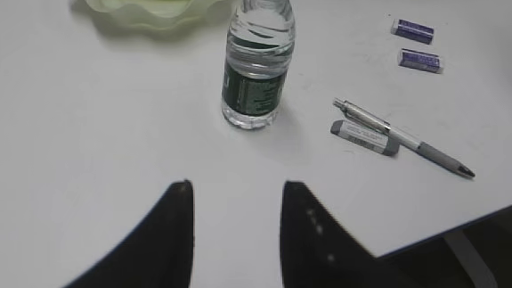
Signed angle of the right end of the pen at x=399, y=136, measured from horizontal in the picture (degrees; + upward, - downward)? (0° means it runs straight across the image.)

-28

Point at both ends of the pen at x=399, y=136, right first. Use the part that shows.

x=473, y=176 and x=333, y=101

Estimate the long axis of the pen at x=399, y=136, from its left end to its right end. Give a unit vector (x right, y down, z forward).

x=0.83, y=0.51, z=-0.22

